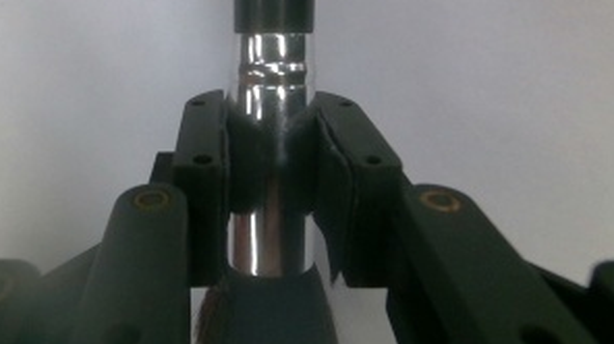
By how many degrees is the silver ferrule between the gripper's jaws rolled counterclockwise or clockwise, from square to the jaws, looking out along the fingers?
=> 0 degrees
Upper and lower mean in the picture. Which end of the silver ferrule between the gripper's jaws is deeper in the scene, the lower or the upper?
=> The lower end
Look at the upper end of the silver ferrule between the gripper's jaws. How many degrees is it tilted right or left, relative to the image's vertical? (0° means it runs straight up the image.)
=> 2 degrees right
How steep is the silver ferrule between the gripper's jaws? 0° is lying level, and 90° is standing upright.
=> 12 degrees
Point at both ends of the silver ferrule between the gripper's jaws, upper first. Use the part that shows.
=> (277, 33) and (268, 276)
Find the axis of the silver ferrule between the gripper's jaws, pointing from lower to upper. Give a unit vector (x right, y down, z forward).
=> (0.06, -0.94, -0.33)
